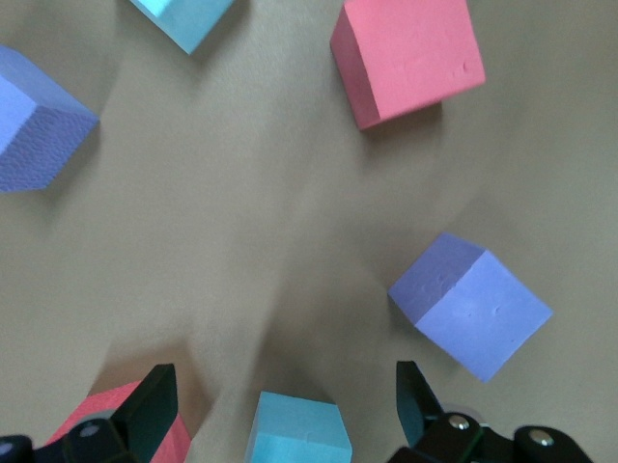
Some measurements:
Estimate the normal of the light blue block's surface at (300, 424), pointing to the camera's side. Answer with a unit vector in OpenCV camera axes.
x=0.23, y=-0.97, z=-0.04
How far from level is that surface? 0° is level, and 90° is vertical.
83°
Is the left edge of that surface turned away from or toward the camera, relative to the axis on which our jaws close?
toward the camera
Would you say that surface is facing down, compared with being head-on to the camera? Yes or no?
no
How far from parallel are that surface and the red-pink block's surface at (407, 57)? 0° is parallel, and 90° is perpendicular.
82°
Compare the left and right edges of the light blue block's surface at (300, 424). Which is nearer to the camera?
the left edge
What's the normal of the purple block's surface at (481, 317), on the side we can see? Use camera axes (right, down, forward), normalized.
x=0.05, y=0.19, z=-0.98
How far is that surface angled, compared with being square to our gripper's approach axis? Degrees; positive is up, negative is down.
-5
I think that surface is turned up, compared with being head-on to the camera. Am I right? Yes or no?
no
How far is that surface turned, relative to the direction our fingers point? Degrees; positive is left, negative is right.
-2
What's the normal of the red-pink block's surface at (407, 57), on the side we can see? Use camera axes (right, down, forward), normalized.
x=0.03, y=0.19, z=-0.98
